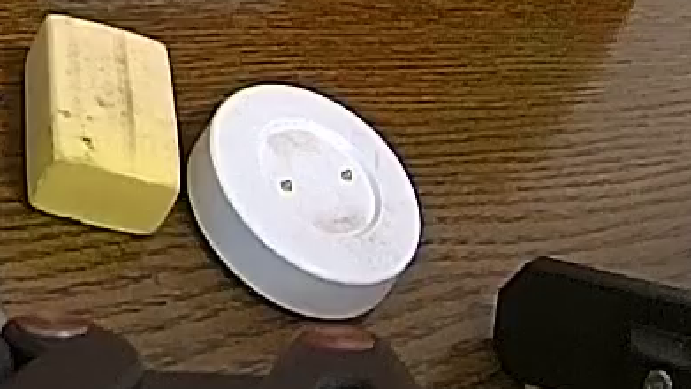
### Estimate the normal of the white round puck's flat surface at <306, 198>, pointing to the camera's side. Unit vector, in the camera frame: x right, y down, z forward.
(0.50, -0.64, -0.58)

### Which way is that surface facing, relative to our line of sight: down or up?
Up

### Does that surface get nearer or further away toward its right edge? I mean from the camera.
Further away

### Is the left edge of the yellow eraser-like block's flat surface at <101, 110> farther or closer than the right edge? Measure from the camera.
Closer

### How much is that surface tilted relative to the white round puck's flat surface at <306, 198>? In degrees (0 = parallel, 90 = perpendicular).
1 degree

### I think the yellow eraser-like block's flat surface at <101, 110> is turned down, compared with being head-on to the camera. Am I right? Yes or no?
No

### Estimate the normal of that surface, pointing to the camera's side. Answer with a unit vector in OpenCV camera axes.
(0.50, -0.64, -0.59)

